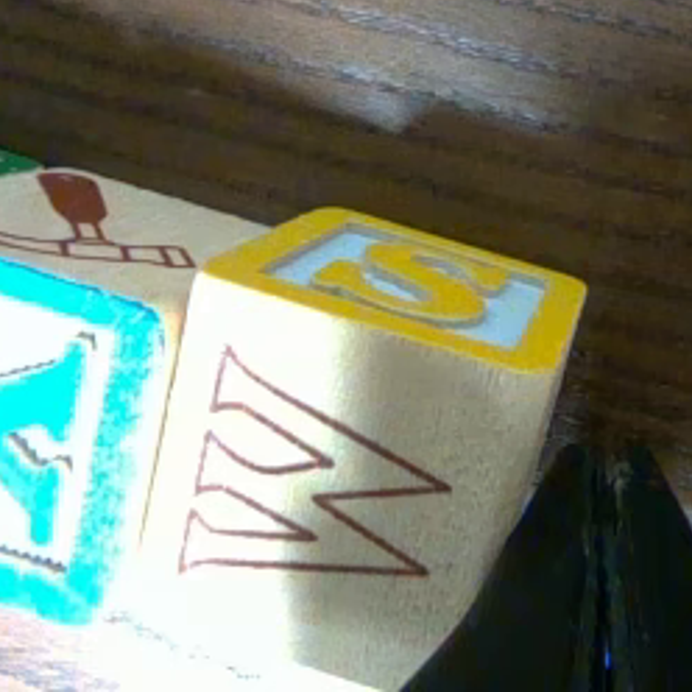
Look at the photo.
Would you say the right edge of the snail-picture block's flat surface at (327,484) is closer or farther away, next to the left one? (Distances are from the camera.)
Closer.

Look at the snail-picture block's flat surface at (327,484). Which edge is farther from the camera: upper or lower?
The lower edge.

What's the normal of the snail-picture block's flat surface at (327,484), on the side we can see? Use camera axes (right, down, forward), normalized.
x=-0.28, y=0.26, z=-0.92

